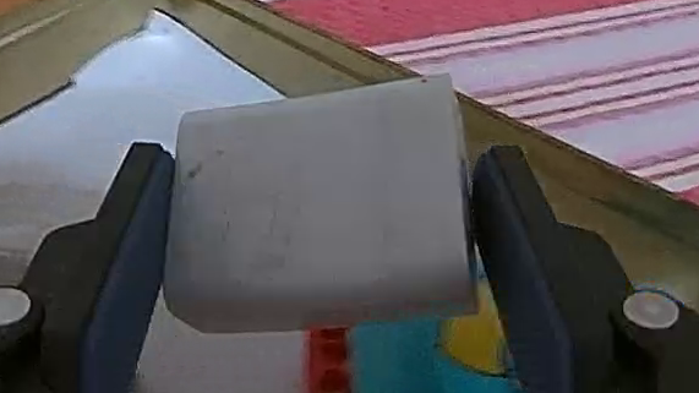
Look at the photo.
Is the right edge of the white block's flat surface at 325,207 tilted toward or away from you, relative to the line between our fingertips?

Toward

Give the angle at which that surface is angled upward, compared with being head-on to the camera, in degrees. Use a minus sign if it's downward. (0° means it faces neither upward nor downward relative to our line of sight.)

23

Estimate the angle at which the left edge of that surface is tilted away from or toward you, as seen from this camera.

13° away

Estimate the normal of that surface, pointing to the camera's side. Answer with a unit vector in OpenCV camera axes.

(-0.19, -0.40, -0.90)

